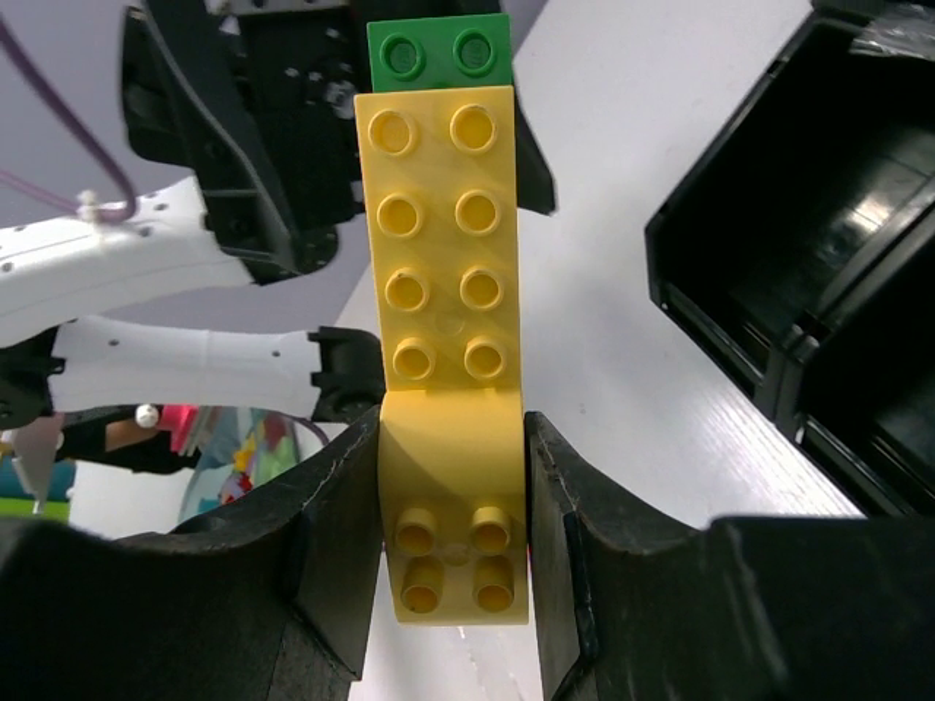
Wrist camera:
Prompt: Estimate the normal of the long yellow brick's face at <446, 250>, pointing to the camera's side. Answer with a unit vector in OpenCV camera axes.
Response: (-0.05, 0.30, -0.95)

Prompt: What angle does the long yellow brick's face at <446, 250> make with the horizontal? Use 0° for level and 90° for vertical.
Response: 59 deg.

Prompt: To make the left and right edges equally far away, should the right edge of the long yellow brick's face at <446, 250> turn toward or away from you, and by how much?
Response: Turn it 5 deg away from me.

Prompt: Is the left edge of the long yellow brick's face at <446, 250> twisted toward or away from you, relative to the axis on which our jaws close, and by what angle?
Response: 1 deg away.

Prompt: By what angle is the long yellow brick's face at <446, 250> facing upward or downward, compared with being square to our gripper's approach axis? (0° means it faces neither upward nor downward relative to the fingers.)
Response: 33 deg up.

